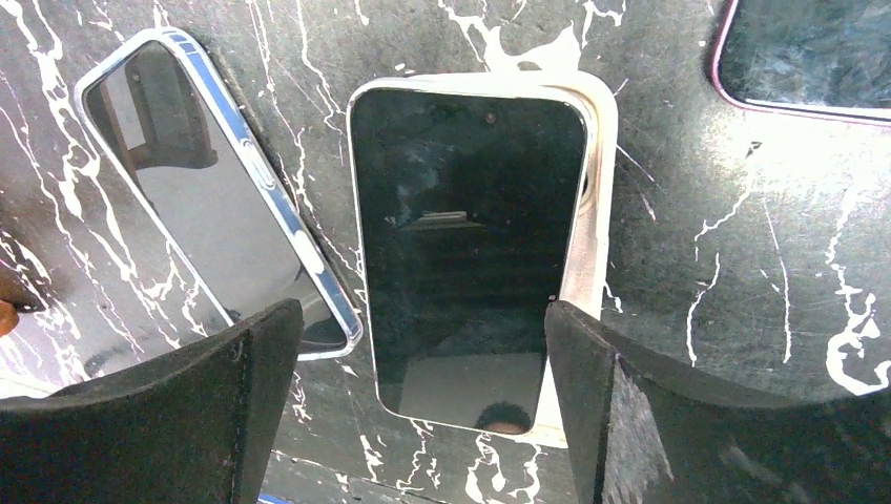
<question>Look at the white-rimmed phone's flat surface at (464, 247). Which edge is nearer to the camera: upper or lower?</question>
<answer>The upper edge</answer>
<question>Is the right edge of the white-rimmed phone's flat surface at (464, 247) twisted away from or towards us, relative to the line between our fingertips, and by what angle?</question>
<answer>14° towards us</answer>
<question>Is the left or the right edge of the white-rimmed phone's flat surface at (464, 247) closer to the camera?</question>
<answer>The right edge</answer>
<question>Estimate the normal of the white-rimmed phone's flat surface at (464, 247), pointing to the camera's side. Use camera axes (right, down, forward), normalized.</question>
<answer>(-0.23, 0.53, -0.82)</answer>
